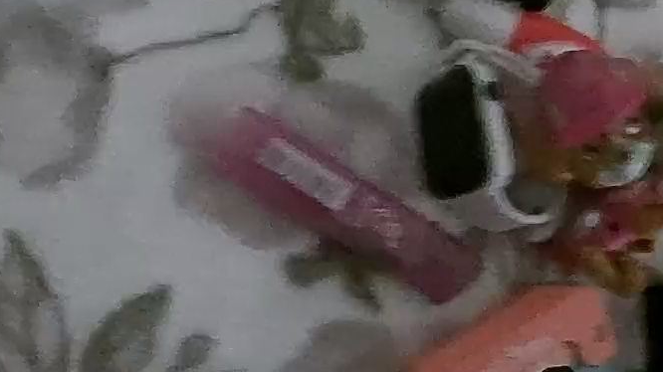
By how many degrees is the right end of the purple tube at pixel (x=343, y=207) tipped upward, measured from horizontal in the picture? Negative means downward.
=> -32
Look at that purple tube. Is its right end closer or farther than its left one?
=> Farther.
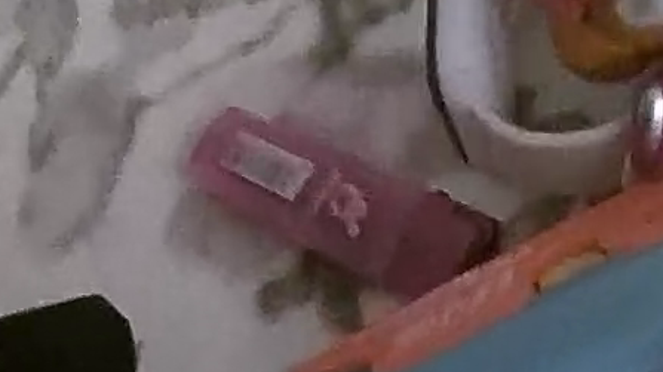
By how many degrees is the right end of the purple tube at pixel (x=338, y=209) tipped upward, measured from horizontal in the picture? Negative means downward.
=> -26
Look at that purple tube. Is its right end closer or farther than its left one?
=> Closer.
